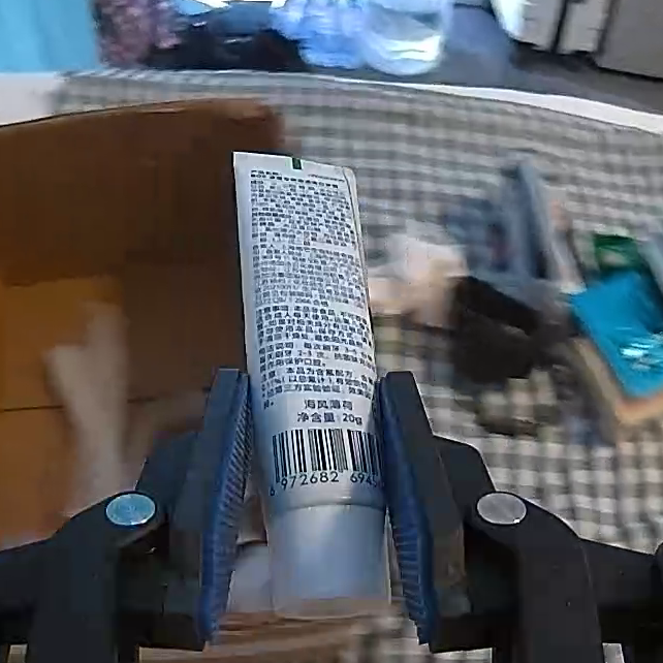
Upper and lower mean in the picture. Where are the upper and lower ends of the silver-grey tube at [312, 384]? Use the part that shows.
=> [293, 147] and [332, 618]
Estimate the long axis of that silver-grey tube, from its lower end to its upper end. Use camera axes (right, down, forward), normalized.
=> [-0.09, -0.88, 0.47]
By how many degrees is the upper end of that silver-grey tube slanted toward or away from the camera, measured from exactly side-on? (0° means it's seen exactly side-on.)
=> 27 degrees away
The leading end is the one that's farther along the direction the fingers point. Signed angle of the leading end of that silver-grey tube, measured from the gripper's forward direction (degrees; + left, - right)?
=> 5
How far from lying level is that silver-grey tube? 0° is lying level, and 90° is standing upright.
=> 3 degrees
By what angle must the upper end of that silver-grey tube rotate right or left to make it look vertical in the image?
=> Turn it 5 degrees right
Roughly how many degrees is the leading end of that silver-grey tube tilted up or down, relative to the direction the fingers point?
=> 37 degrees up
